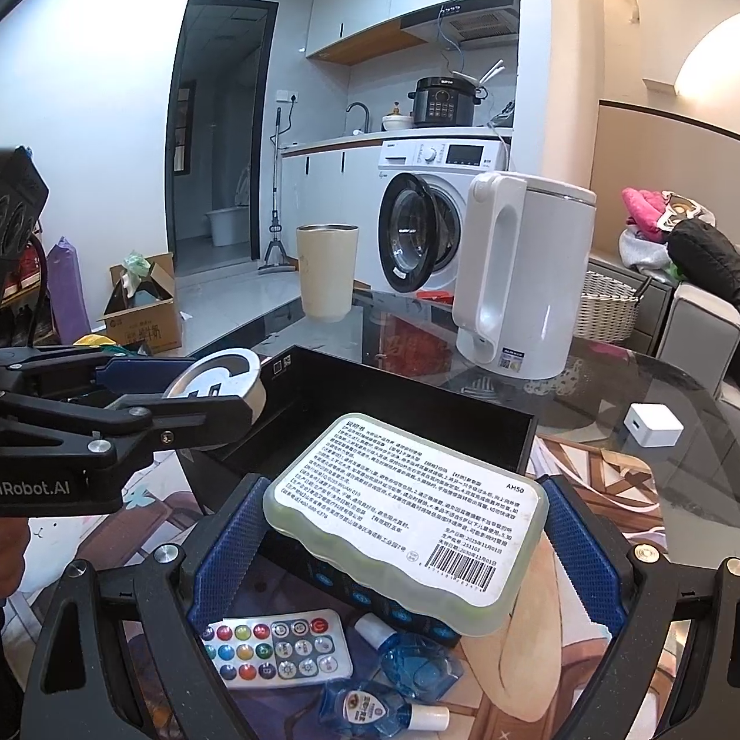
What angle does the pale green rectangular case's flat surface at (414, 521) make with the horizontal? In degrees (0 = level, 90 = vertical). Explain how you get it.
Normal (right, down, forward): x=-0.06, y=-0.81, z=-0.59
Up: x=0.03, y=-0.87, z=-0.49
Result: 9°.
